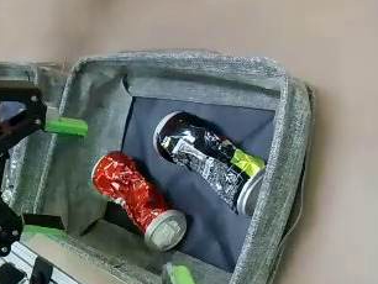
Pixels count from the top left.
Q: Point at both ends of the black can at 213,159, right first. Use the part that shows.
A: 264,198 and 160,121
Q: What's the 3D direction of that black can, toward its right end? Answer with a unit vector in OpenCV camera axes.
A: [0.61, 0.44, -0.66]
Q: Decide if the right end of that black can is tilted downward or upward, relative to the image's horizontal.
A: down
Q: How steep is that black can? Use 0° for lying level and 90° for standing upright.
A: 4°
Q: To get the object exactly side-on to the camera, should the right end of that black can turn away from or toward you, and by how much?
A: turn it away from me by 38°
